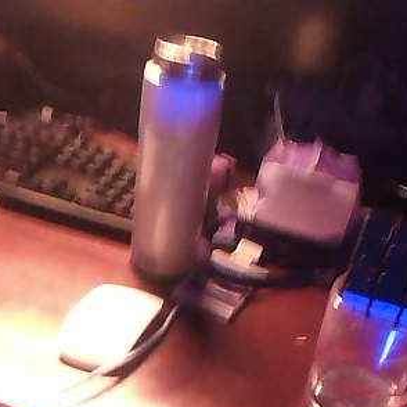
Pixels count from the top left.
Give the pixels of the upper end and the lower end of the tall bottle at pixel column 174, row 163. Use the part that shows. column 189, row 35 and column 160, row 279
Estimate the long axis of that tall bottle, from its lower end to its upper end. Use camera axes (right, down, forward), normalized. [0.14, -0.91, -0.39]
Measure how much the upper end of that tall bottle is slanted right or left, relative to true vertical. 0 degrees.
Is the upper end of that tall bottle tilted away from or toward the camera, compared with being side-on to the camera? Toward the camera.
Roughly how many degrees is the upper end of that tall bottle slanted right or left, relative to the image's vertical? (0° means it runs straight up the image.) 7 degrees right.
